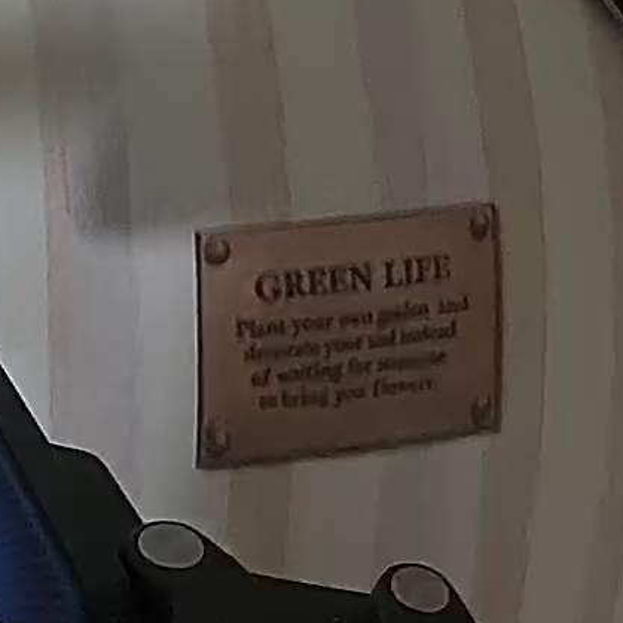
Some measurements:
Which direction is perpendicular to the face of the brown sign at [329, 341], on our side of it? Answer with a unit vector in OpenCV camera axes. [0.31, 0.04, -0.95]
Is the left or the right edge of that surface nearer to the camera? left
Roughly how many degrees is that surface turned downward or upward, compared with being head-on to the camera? down by 4 deg
